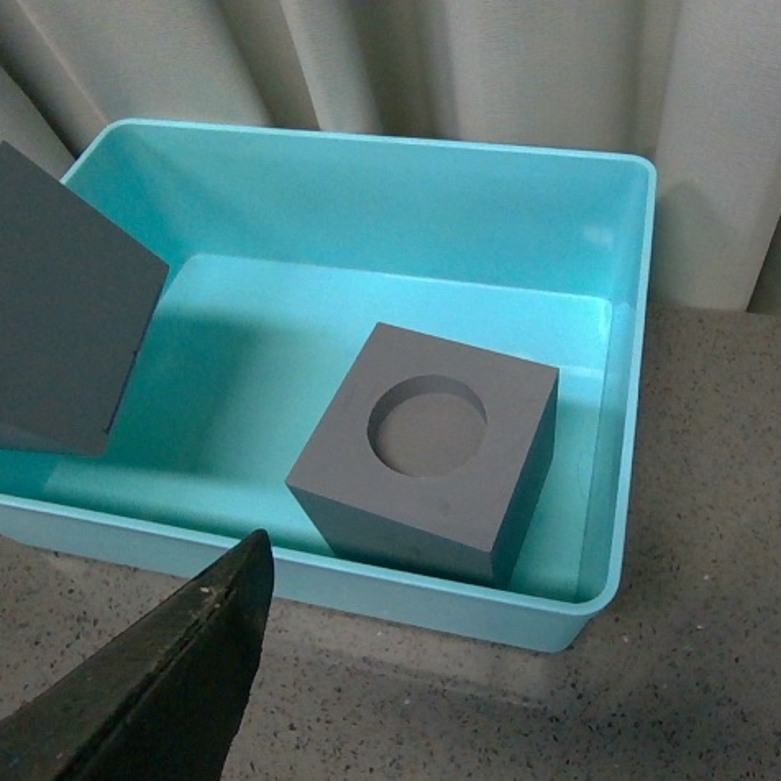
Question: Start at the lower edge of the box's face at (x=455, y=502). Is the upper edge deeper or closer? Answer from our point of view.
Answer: deeper

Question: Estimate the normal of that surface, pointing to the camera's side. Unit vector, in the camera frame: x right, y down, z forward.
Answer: (-0.18, -0.58, -0.80)

